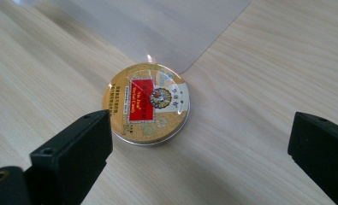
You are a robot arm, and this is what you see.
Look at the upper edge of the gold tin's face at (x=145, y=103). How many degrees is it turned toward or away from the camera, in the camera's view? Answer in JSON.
{"direction": "away", "degrees": 24}
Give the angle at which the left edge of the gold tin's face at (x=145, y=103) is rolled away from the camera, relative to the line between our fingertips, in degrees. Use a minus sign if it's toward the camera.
0
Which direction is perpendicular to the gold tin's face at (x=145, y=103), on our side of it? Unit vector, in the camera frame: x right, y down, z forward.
(-0.06, -0.41, -0.91)
